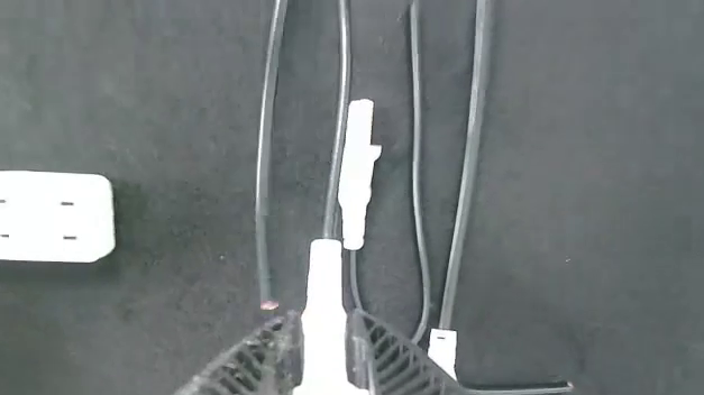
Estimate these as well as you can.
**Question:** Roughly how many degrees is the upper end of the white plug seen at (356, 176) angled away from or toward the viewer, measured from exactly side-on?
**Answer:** toward by 4°

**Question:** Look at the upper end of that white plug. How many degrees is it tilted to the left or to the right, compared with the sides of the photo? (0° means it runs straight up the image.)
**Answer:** right by 4°

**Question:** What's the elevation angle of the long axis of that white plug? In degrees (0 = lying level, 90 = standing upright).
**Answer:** 5°

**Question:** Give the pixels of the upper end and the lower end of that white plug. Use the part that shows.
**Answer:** (361, 99) and (350, 249)

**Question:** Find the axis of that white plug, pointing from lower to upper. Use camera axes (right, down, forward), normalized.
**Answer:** (0.07, -0.99, -0.12)

